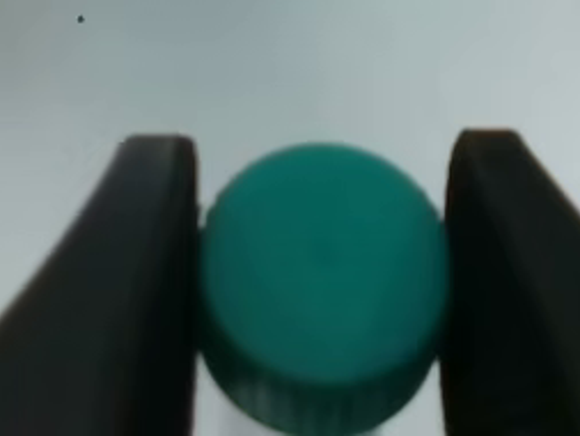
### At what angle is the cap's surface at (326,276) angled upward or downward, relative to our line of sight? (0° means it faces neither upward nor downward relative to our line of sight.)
29 deg upward.

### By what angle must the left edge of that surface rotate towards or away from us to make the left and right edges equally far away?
Turn it 6 deg away from us.

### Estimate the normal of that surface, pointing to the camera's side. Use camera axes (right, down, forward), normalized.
(0.08, -0.52, -0.85)

